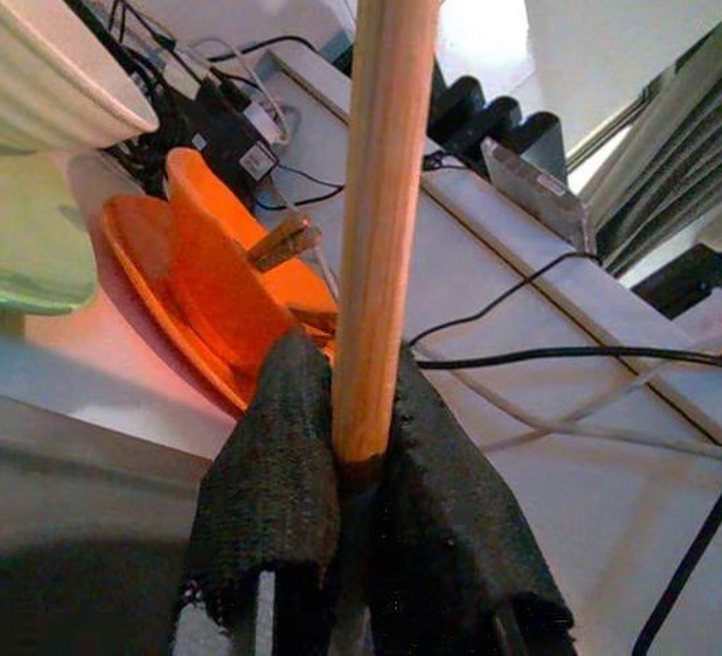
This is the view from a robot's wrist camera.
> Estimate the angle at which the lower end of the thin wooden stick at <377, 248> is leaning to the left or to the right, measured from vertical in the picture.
To the left by 5 degrees
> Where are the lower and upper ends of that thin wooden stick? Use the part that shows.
<358, 469> and <397, 0>
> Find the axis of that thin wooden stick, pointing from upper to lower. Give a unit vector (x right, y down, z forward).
x=-0.08, y=0.98, z=0.19
